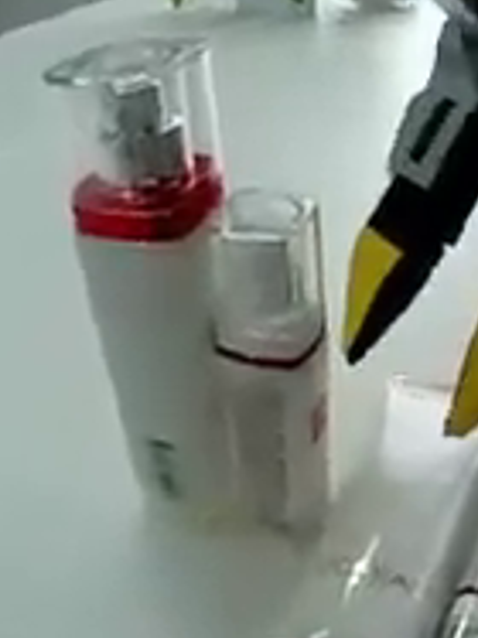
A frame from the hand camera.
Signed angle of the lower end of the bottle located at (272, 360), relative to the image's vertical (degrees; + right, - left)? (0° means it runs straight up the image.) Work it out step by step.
Ends: lower (287, 533); upper (256, 188)
Result: 5
